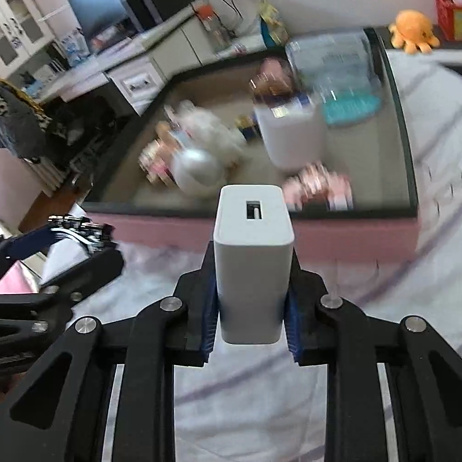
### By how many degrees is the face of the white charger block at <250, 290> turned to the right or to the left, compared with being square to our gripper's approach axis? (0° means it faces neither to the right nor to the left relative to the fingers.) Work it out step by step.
Normal (right, down, forward): (-0.08, 0.58, -0.81)
Fingers: (0.05, -0.42, 0.90)
Result: Left by 2 degrees.

